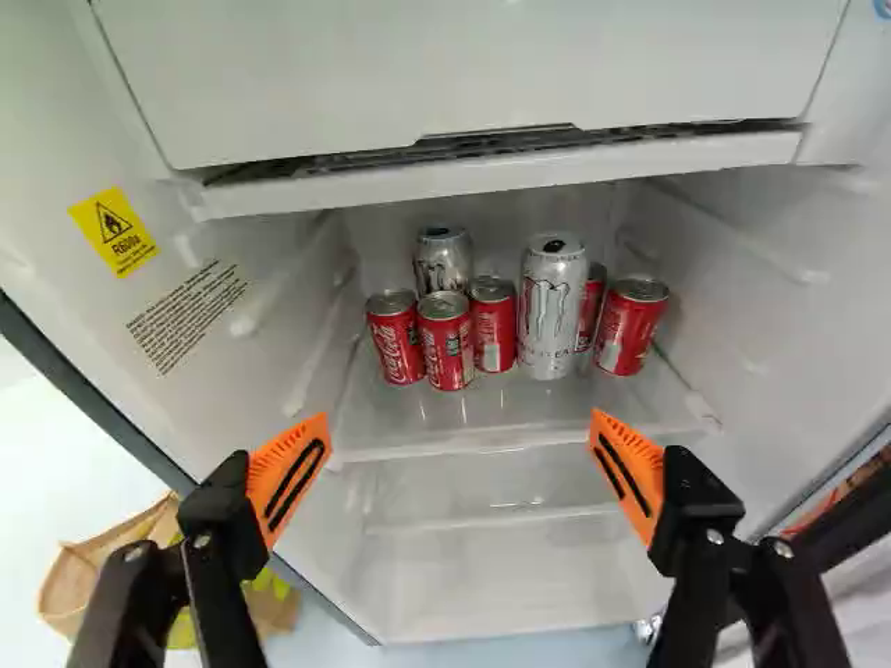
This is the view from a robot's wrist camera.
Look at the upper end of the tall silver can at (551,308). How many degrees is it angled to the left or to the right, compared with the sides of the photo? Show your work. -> Ends: upper (559,233); lower (542,379)
Result: 7 degrees to the right
